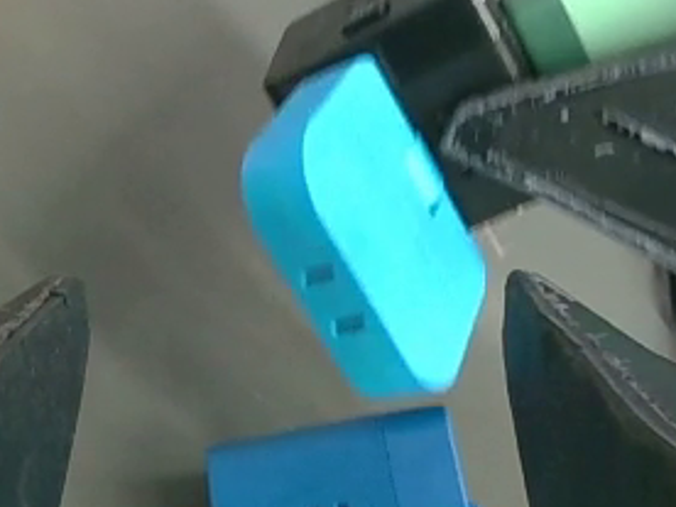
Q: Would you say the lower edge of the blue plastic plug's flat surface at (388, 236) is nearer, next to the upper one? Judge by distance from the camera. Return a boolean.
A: true
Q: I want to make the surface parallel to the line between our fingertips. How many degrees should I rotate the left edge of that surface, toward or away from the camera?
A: turn it away from the camera by 52 degrees
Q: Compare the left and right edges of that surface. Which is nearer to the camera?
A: left
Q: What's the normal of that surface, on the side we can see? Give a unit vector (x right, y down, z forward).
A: (0.81, -0.24, -0.54)
